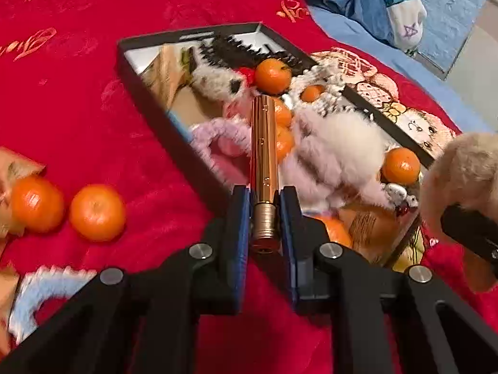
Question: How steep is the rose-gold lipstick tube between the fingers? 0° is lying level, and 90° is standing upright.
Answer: 6 degrees

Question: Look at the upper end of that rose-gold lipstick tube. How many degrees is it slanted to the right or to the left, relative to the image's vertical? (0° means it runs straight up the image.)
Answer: 1 degree left

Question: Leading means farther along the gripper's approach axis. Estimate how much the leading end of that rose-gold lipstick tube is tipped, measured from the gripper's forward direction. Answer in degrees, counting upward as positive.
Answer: 31

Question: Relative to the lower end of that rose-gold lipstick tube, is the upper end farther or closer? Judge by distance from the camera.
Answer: farther

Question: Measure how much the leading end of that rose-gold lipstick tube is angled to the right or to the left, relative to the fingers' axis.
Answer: 0 degrees

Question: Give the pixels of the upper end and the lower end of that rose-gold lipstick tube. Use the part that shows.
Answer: (263,95) and (265,252)

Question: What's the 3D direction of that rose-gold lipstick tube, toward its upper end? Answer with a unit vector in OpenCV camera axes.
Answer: x=0.02, y=-0.87, z=0.50

